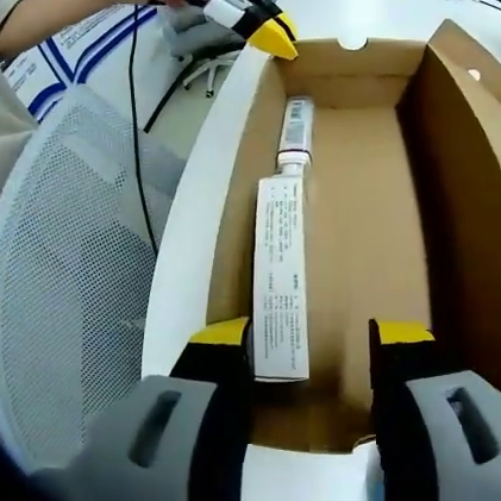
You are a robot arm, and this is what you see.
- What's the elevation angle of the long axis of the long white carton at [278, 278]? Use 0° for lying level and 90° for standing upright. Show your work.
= Ends: lower [280, 381]; upper [280, 174]
Axis, upper to lower (right, down, forward): (-0.06, 0.93, -0.36)
Up: (-0.32, -0.33, -0.89)
Result: 2 deg
